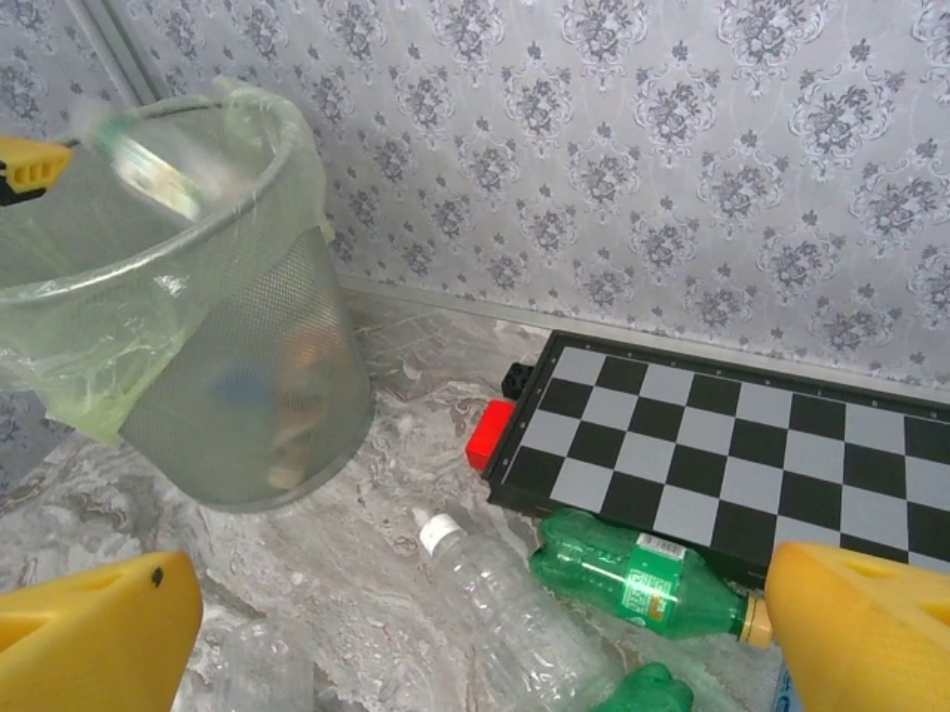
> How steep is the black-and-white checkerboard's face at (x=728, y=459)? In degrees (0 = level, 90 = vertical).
0°
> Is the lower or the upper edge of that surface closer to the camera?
the lower edge
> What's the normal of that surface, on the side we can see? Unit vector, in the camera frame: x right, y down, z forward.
(-0.16, -0.69, -0.71)
